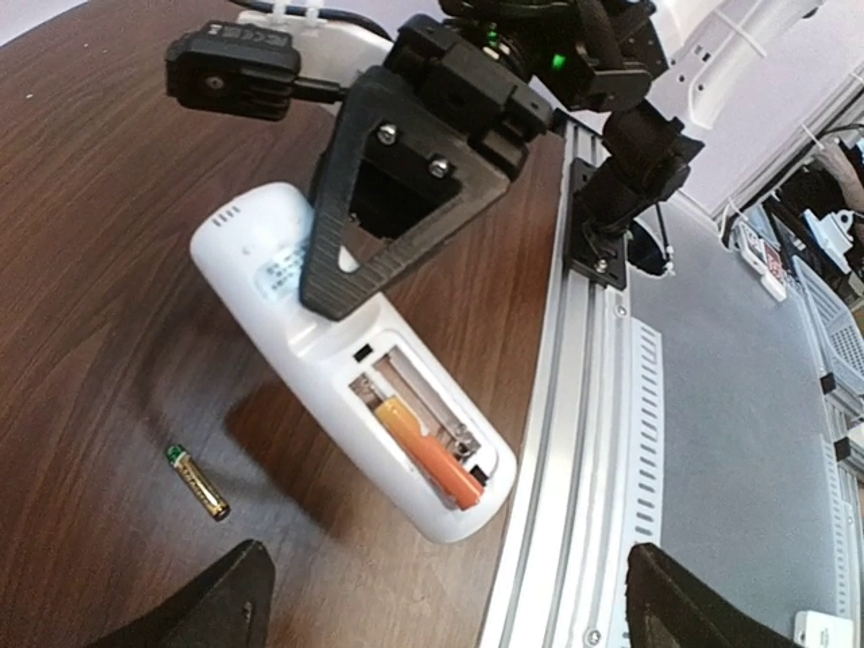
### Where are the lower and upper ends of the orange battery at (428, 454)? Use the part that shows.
(477, 503) and (381, 403)

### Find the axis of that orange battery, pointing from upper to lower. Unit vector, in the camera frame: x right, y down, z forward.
(0.69, 0.70, -0.18)

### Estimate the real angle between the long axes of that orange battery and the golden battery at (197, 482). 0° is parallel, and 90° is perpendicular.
3 degrees

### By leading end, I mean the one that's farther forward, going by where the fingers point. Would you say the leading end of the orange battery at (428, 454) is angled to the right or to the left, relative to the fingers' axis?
To the left

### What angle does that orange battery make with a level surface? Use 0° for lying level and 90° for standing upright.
1 degree

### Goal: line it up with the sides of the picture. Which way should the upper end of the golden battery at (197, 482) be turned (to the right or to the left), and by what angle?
Turn it 38 degrees to the right

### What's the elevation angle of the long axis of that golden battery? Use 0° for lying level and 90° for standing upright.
1 degree

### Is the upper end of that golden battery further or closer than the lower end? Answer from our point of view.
Further

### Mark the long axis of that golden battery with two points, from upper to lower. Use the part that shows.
(170, 446) and (225, 516)

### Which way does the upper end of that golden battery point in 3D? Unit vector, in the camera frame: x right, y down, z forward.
(-0.70, -0.70, 0.13)

